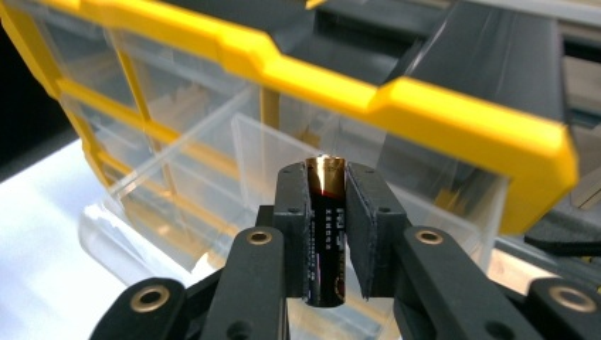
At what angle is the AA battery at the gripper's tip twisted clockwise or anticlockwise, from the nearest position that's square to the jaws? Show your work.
Ends: upper (328, 156); lower (328, 307)
Axis, lower to upper (right, down, forward): [0.03, -0.97, 0.26]
Fingers: [-0.01, -0.31, 0.95]
Result: Clockwise by 2 degrees

